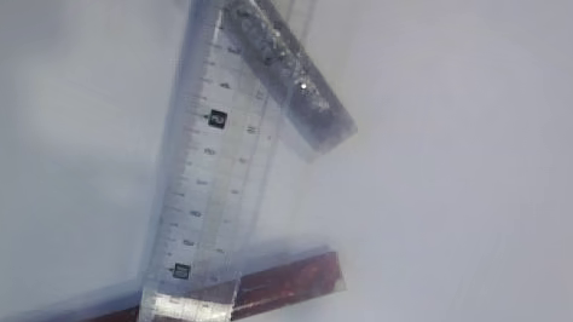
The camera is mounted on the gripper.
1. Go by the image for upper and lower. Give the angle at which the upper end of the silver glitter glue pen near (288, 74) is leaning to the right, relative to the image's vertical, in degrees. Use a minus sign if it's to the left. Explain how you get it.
Ends: upper (230, 0); lower (342, 142)
Result: -38
